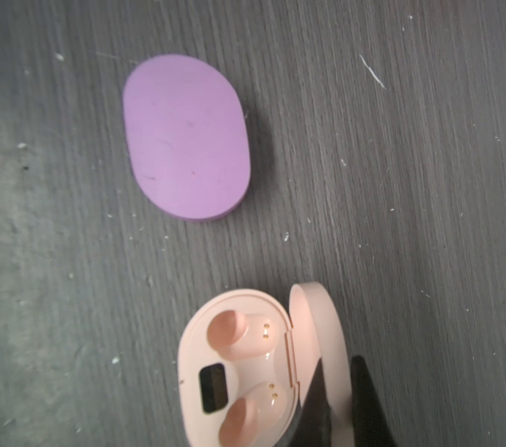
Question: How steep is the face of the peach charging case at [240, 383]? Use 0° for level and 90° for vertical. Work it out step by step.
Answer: Normal (right, down, forward): (0.09, -0.09, -0.99)
Up: (0.09, -0.06, -0.99)
Result: 1 degree

